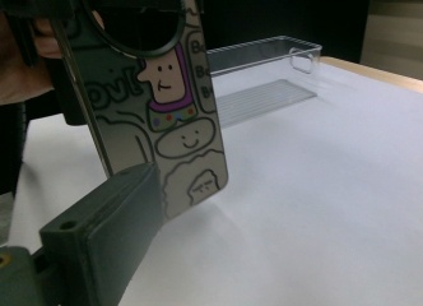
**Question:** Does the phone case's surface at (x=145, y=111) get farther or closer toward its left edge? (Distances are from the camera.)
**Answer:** Closer.

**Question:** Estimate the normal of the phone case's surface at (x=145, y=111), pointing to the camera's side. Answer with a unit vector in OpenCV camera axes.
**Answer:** [0.57, 0.18, -0.80]

